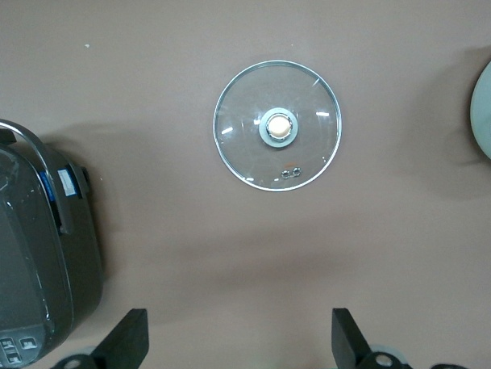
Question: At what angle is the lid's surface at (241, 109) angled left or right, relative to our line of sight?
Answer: 4 degrees left.

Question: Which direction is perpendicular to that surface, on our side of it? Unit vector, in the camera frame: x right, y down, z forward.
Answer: x=-0.05, y=0.10, z=-0.99

